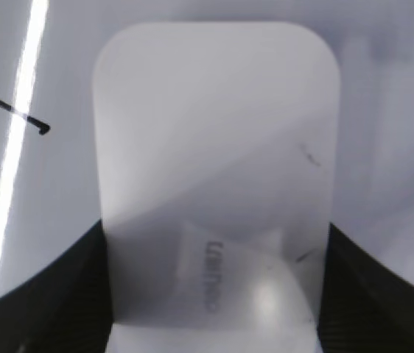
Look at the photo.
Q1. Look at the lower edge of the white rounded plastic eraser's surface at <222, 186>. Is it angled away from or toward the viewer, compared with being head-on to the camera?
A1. Away

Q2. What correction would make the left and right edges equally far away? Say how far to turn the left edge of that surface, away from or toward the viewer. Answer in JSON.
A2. {"turn": "toward", "degrees": 1}

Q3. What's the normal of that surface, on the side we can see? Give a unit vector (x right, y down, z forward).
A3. [-0.06, 0.29, -0.95]

